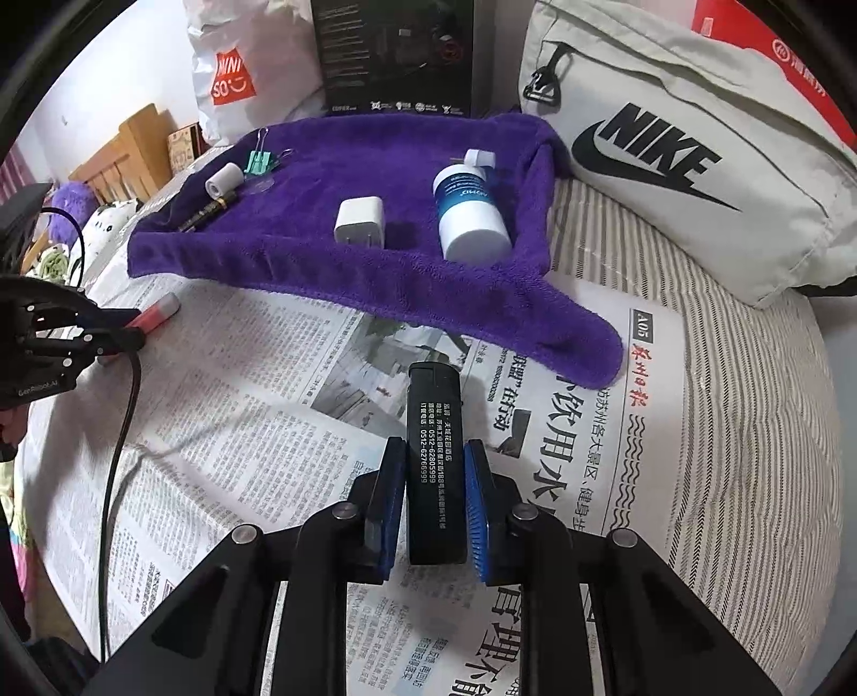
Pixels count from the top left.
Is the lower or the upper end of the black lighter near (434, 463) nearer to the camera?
The lower end.
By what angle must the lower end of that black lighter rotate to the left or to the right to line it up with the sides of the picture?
0 degrees.
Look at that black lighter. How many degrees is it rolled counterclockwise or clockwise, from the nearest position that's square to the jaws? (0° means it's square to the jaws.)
0 degrees.
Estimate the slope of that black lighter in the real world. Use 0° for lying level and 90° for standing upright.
2 degrees.
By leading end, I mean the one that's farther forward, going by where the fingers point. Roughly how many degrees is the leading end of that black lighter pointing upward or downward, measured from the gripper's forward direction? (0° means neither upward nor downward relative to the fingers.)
Upward by 47 degrees.
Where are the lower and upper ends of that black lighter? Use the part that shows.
(434, 565) and (434, 361)
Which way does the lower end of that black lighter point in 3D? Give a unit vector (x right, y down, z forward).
[-0.01, 0.86, -0.52]
